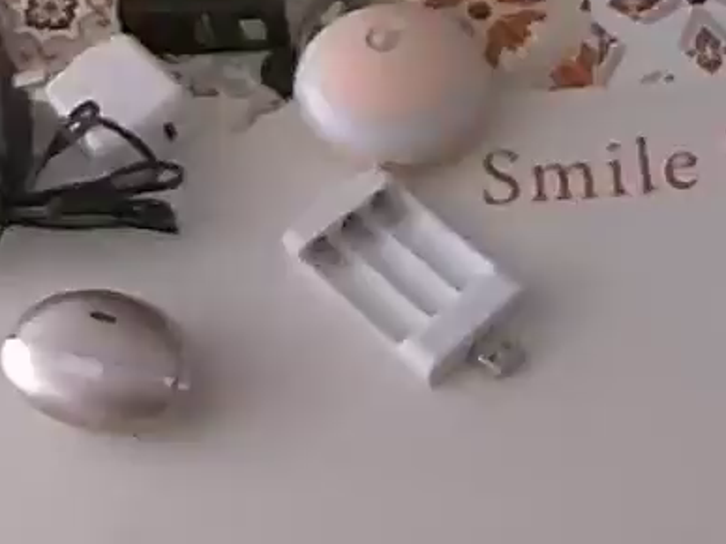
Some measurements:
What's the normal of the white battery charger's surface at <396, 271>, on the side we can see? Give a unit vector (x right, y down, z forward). [-0.07, -0.37, -0.93]
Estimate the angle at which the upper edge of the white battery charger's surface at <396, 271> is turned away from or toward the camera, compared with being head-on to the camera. 22 deg away.
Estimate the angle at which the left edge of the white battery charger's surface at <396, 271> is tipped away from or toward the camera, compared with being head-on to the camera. 3 deg away.
